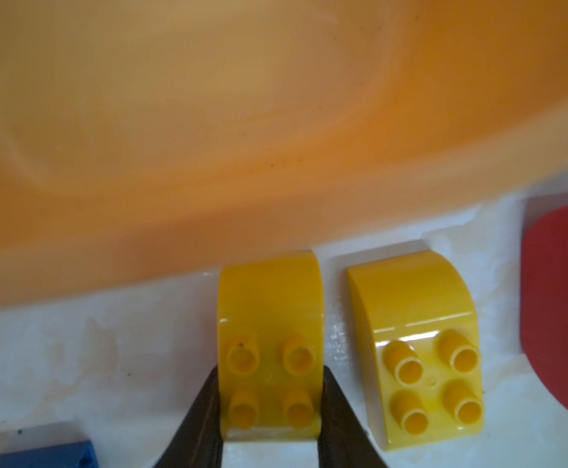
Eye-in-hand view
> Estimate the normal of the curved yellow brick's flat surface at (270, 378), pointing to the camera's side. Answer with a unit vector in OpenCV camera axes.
[0.05, 0.03, -1.00]
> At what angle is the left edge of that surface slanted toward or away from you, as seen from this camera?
0°
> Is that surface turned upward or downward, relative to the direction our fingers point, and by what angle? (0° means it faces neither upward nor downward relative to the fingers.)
upward by 26°
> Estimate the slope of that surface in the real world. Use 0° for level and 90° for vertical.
11°
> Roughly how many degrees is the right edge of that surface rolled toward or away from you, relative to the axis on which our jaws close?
toward me by 1°
